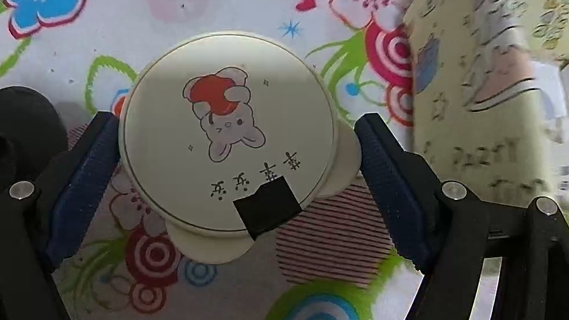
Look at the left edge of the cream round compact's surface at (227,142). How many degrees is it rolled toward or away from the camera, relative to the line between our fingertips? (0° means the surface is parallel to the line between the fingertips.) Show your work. Normal (right, down, forward): (0.10, -0.21, -0.97)
Line between the fingertips: (0.99, -0.02, 0.13)
Result: 1° away
